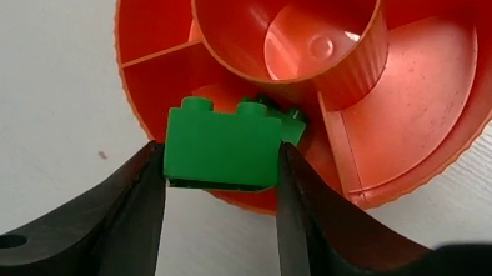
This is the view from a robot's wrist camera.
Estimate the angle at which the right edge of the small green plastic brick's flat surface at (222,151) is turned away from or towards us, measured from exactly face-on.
away by 7 degrees
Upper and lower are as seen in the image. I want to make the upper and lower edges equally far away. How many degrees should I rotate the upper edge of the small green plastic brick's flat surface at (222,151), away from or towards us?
turn it towards us by 7 degrees
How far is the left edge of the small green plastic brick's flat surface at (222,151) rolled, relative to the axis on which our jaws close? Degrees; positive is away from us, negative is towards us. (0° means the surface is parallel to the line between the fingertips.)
-9
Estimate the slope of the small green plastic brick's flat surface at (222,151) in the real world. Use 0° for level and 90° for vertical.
26 degrees
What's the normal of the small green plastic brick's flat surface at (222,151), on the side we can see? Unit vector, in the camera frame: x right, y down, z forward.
(0.16, -0.15, -0.98)
